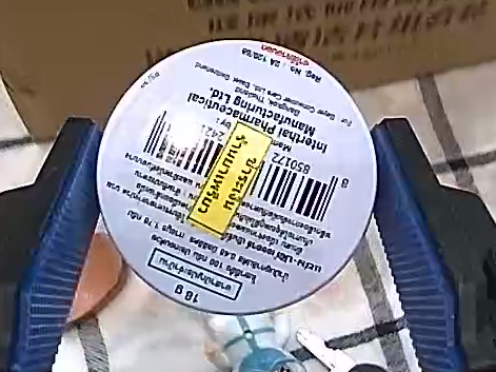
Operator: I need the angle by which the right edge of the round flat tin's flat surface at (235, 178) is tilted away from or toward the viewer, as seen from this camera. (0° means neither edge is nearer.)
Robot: 1° toward the viewer
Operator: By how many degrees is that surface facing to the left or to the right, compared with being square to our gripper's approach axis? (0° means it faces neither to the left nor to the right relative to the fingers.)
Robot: 2° to the left
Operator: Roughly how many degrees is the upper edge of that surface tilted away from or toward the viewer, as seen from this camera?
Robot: 2° away from the viewer
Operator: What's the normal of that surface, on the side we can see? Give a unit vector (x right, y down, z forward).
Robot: x=0.00, y=-0.02, z=-1.00
